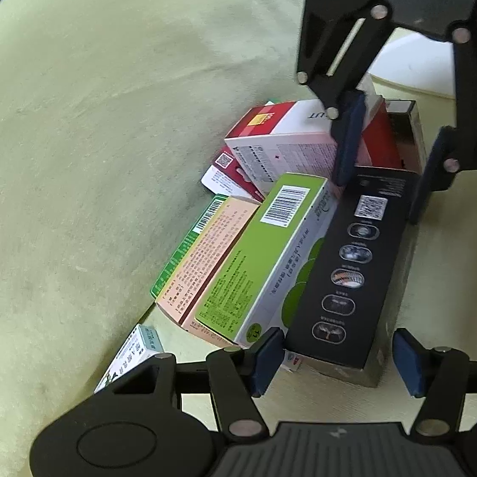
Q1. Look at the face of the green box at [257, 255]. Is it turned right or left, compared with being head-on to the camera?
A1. Left.

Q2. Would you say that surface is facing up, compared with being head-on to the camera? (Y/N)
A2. Y

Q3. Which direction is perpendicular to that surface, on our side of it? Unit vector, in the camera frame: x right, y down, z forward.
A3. (-0.55, -0.53, -0.65)

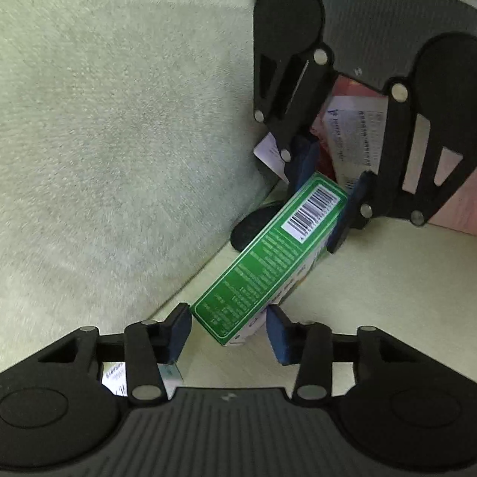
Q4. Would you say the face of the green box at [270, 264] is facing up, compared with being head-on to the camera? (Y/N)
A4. Y

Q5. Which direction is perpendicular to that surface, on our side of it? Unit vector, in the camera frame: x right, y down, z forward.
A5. (-0.13, -0.38, -0.92)

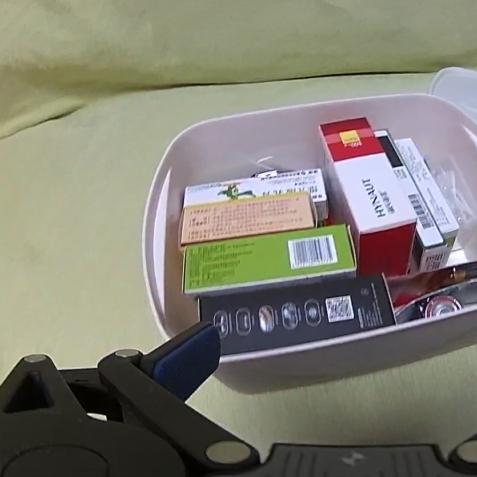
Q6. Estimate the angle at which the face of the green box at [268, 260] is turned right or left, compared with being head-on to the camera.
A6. 9° left.

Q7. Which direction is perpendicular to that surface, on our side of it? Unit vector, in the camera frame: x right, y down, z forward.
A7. (-0.18, -0.64, -0.75)

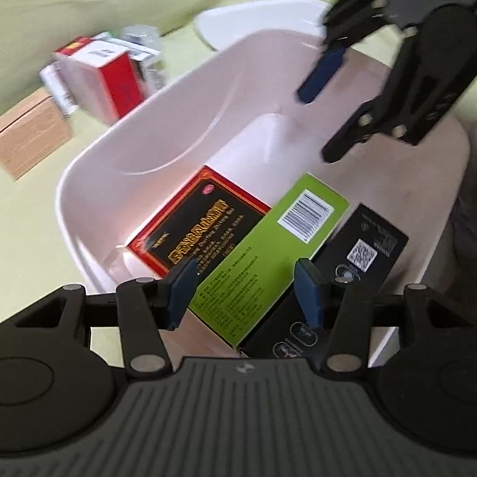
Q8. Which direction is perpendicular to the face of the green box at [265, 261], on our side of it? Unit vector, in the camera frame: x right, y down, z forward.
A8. (-0.05, -0.41, -0.91)

